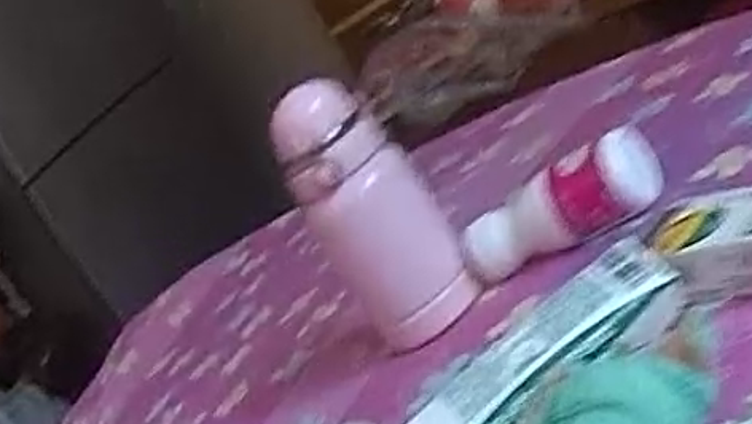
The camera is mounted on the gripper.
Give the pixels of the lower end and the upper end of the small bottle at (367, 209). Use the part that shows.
(442, 332) and (298, 84)
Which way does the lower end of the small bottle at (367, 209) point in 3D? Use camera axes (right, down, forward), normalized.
(0.54, 0.84, 0.09)
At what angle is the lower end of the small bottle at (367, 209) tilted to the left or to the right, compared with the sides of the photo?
30 deg to the right
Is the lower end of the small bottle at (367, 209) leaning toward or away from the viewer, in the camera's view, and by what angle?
5 deg away from the viewer
